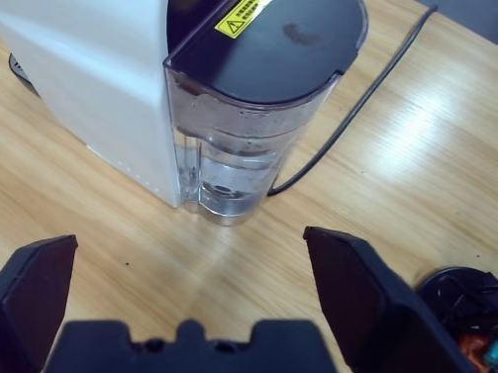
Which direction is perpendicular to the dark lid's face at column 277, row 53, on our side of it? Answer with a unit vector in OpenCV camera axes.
[0.16, -0.46, -0.88]
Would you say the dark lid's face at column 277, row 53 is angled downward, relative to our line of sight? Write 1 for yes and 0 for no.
0
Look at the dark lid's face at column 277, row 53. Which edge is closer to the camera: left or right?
left
